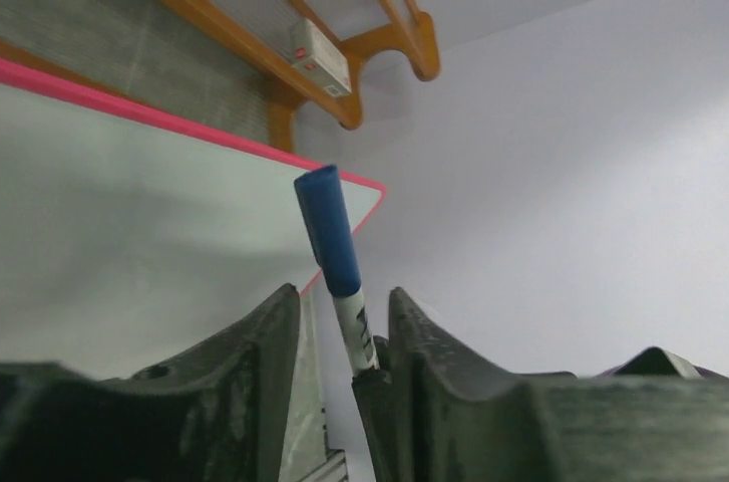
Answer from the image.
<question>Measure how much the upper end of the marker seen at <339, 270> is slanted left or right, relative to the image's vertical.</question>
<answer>Left by 15 deg.</answer>
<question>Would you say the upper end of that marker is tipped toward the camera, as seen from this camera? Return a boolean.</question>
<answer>True</answer>
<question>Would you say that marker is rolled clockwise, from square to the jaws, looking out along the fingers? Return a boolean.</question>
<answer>False</answer>
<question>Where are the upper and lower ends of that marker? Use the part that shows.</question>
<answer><311, 169> and <367, 372></answer>
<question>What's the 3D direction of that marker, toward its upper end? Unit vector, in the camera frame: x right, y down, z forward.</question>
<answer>(-0.18, -0.80, -0.57)</answer>
